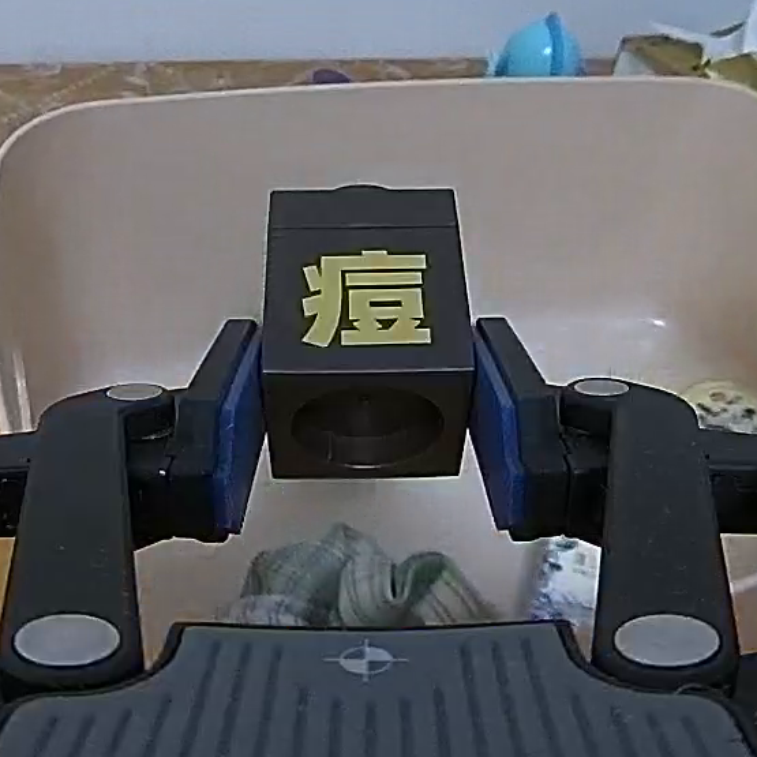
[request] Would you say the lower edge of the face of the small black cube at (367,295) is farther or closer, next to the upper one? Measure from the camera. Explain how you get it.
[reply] Normal (right, down, forward): (0.00, -0.66, -0.75)
Result: closer
